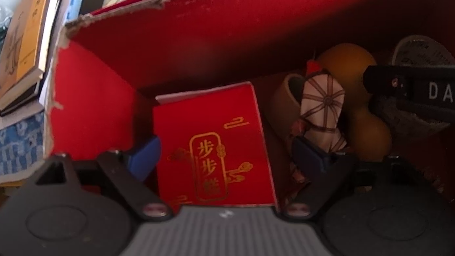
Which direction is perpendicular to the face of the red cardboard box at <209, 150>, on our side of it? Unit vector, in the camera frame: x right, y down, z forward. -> x=-0.21, y=-0.22, z=-0.95
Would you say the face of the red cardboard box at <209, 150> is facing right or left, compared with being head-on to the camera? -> Left
